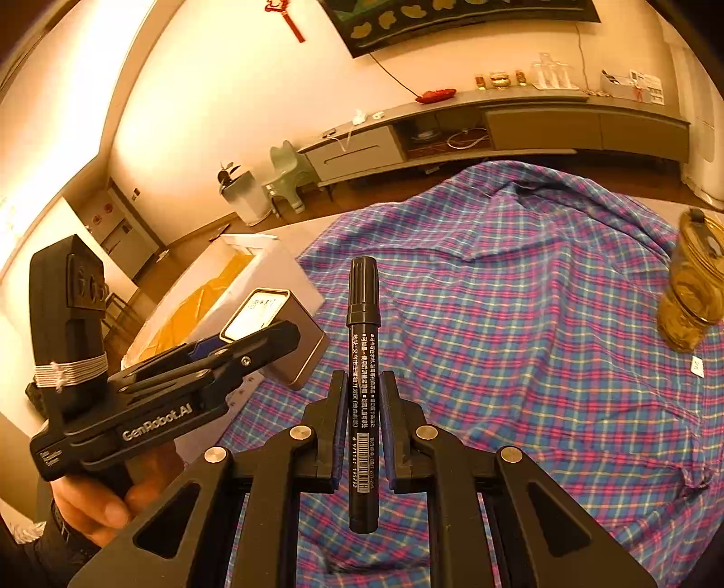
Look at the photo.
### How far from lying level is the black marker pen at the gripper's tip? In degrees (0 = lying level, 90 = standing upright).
16 degrees

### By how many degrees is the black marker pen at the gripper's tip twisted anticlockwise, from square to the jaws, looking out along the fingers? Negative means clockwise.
1

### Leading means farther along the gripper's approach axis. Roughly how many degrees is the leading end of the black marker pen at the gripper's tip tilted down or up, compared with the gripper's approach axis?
Up by 49 degrees

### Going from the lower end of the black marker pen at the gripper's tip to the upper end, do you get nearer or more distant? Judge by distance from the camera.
More distant

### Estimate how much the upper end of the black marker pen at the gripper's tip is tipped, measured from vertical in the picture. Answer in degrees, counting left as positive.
0

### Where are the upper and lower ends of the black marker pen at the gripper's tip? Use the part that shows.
x=363, y=256 and x=365, y=533

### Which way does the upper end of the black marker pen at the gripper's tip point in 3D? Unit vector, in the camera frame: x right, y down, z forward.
[-0.01, -0.88, 0.48]

